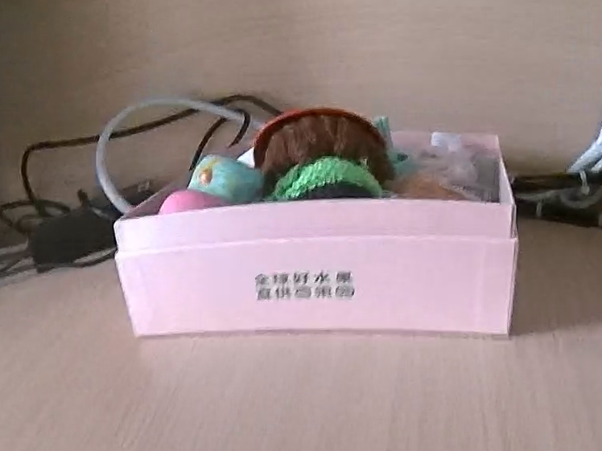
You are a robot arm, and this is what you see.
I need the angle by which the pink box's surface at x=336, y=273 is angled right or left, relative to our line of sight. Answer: 12 deg left.
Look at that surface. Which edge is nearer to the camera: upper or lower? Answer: The upper edge.
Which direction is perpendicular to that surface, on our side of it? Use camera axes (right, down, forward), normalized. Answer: [-0.24, 0.32, -0.92]
